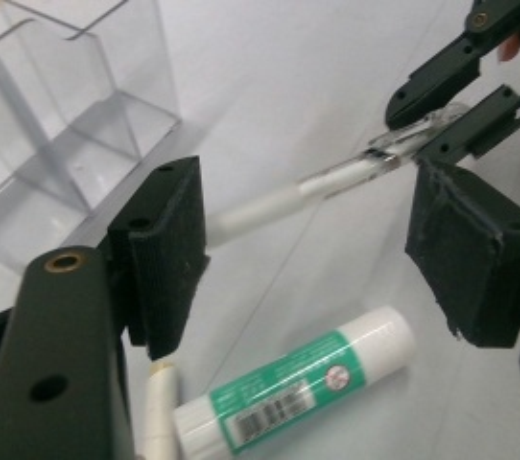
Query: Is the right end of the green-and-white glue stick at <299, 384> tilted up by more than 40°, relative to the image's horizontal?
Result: no
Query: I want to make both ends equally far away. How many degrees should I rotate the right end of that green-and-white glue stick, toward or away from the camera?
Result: turn it toward the camera by 10°
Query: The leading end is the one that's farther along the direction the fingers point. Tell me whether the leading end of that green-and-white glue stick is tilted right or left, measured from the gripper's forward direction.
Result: right
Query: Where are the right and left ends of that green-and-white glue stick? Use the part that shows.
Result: <411, 330> and <180, 442>
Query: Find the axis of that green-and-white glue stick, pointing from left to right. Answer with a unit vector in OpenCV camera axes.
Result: x=0.92, y=-0.34, z=0.21
